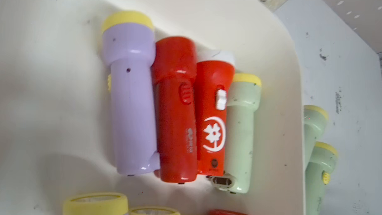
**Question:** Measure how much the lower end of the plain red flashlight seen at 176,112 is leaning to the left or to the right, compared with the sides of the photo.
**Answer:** Right by 3°

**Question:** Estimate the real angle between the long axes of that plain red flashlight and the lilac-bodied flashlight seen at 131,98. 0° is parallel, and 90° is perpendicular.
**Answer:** 4°

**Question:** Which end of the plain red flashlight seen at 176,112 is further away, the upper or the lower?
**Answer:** Upper

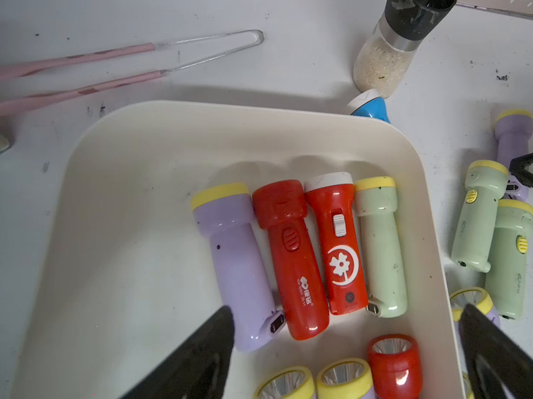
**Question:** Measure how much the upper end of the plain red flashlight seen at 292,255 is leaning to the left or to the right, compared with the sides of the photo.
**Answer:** Left by 13°

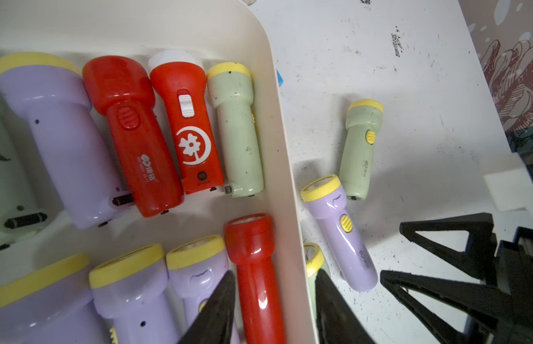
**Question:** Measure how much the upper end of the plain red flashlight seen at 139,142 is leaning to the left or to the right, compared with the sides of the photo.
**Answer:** Left by 19°

